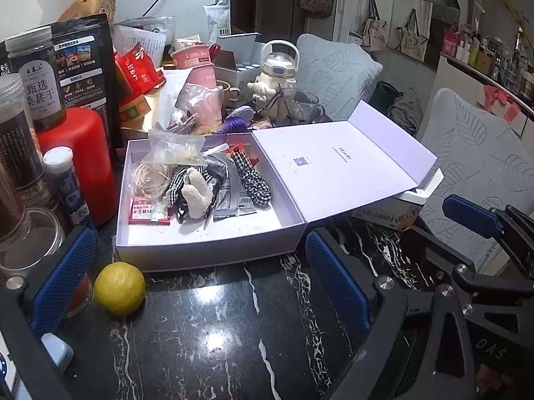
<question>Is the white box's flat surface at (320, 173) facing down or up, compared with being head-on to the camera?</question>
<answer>up</answer>
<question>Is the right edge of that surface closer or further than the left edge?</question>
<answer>further</answer>
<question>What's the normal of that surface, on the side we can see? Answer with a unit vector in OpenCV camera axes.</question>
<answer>[0.10, -0.70, -0.70]</answer>
